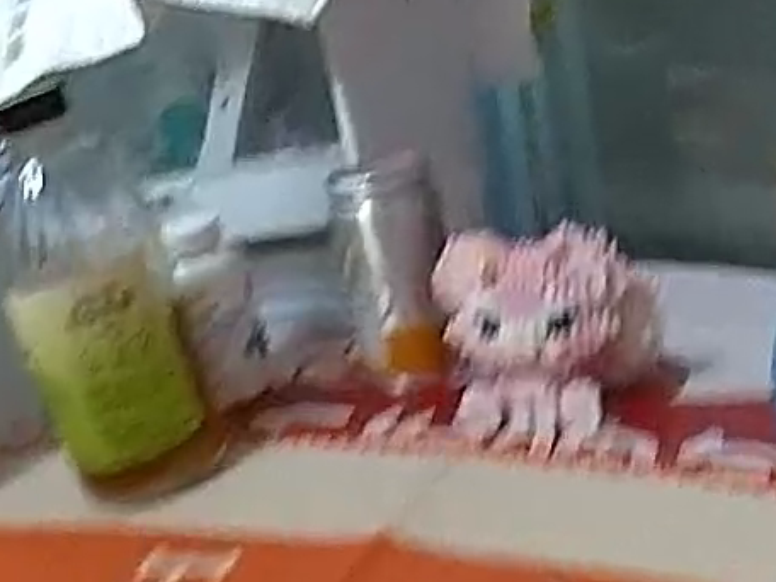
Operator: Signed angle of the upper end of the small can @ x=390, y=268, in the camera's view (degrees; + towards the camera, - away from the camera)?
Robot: 12
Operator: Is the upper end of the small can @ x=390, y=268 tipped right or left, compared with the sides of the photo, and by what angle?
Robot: Left by 6 degrees.
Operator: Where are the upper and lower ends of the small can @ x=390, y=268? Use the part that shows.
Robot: x=378, y=155 and x=402, y=382
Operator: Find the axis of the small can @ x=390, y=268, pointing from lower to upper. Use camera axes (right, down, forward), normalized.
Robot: [-0.11, -0.97, -0.23]
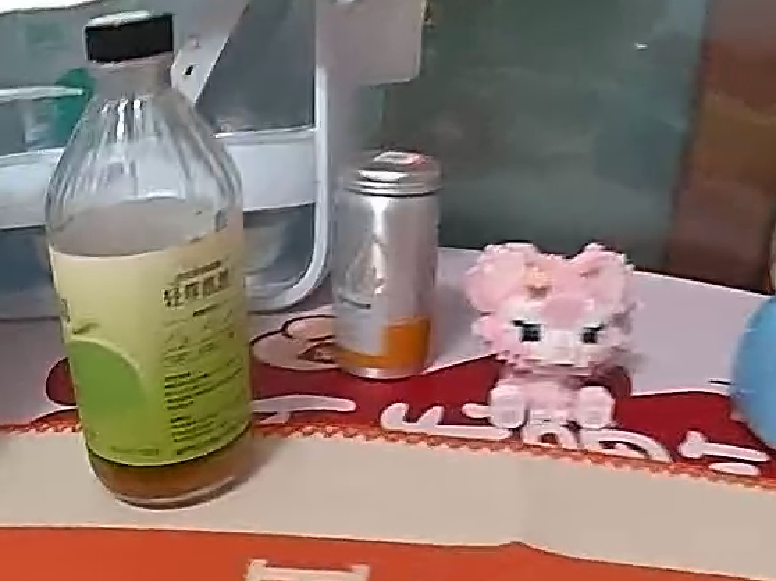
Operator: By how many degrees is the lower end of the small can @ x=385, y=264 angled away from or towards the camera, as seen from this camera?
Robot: Away from the camera by 17 degrees.
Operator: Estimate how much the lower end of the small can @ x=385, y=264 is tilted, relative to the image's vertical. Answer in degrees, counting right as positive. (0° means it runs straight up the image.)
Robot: -4
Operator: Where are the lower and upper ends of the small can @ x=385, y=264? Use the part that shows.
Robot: x=378, y=379 and x=392, y=150
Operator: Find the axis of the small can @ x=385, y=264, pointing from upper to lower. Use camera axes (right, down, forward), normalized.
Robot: [-0.06, 0.95, 0.31]
